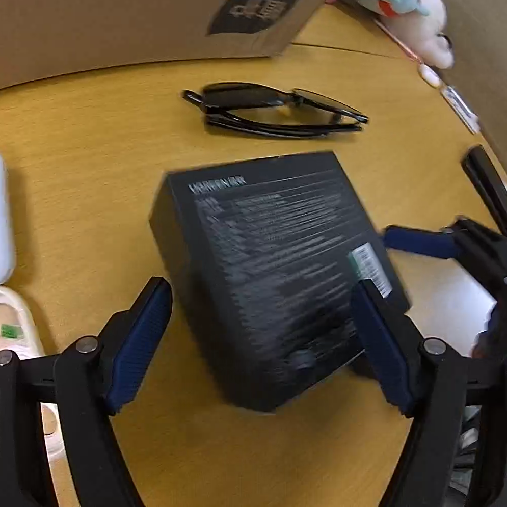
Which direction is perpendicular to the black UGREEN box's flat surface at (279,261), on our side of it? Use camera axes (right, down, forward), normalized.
[0.42, -0.30, -0.86]

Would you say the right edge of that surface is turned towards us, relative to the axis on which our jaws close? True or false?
False.

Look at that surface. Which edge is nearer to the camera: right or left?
Left.

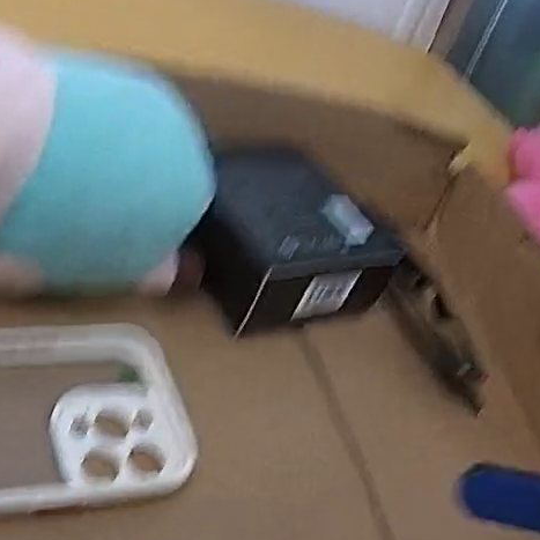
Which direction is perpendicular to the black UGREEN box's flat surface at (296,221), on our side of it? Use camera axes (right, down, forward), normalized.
[0.39, -0.72, -0.58]

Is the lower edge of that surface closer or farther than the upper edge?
Closer.

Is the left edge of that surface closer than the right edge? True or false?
True.

